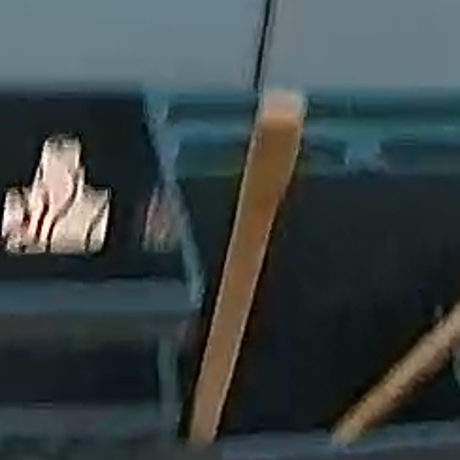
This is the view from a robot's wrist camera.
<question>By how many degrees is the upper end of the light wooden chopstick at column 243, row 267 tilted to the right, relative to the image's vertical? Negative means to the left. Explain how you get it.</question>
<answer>Ends: upper column 286, row 90; lower column 197, row 443
Result: 14</answer>
